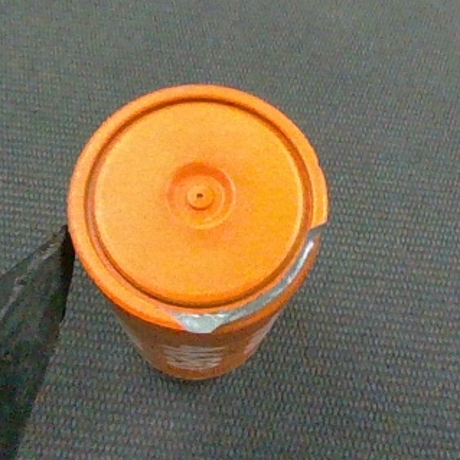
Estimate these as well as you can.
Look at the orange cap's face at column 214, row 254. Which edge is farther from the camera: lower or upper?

upper

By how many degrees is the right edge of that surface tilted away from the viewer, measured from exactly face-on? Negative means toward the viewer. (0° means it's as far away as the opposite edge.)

1

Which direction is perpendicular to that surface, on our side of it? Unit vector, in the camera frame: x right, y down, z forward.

x=0.05, y=-0.32, z=-0.95

